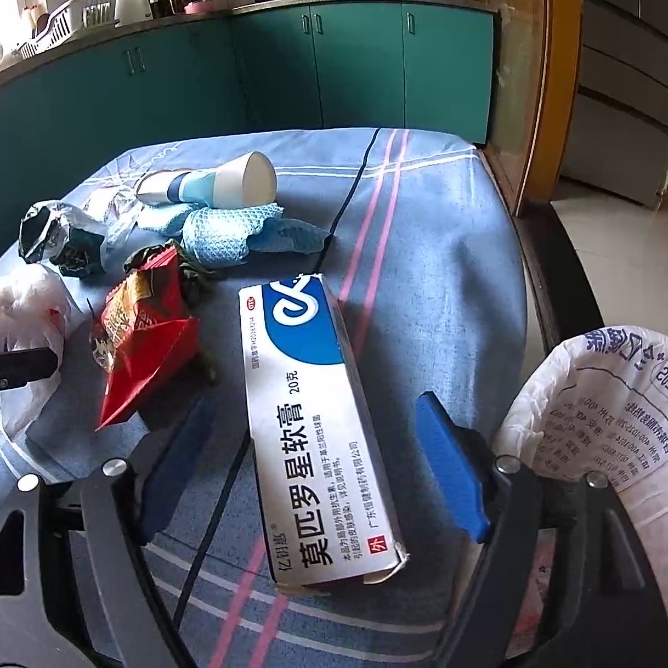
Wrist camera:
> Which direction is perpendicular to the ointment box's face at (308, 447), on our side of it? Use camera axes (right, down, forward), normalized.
(-0.10, -0.61, -0.79)
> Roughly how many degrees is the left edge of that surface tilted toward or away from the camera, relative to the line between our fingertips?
away by 8°
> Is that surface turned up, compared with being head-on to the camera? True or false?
true
